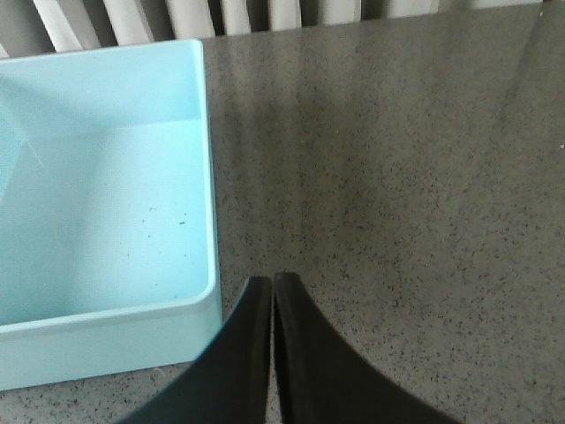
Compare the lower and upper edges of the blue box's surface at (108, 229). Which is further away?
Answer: The upper edge
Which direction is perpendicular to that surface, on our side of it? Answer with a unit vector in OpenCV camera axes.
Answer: [-0.05, -0.64, -0.77]
